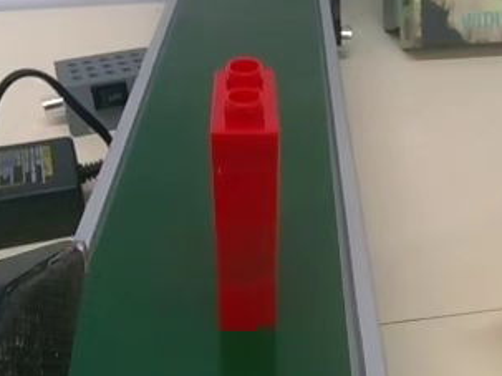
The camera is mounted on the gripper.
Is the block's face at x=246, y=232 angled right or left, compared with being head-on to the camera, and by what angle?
Right by 1°.
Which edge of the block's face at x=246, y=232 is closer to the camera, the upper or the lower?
The upper edge.
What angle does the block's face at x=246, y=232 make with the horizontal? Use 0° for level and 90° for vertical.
88°.
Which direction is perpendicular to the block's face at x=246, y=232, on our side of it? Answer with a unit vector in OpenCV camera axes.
(0.02, 0.56, -0.83)
